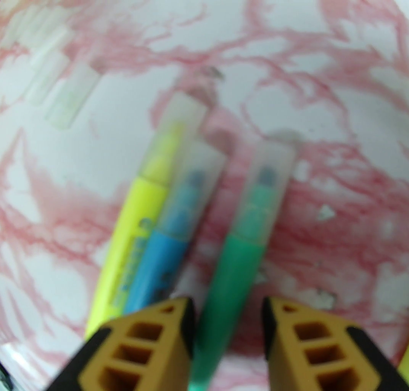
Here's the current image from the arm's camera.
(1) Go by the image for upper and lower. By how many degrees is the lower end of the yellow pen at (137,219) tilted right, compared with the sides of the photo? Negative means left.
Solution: -21
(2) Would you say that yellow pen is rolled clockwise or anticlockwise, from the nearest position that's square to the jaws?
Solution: clockwise
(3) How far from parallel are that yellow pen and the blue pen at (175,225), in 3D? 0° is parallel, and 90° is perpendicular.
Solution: 3°
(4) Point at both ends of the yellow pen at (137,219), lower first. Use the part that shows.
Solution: (99,342) and (191,95)
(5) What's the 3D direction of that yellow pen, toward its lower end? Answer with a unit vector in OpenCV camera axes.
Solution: (-0.40, 0.92, 0.04)
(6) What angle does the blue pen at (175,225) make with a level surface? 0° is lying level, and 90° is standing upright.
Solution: 5°
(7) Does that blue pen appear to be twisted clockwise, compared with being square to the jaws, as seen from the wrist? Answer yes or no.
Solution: yes
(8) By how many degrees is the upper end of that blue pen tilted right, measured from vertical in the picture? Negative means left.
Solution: 23
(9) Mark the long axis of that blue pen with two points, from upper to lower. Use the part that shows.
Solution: (218,130) and (138,320)
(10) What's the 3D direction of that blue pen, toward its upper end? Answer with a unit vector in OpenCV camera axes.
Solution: (0.40, -0.92, 0.01)
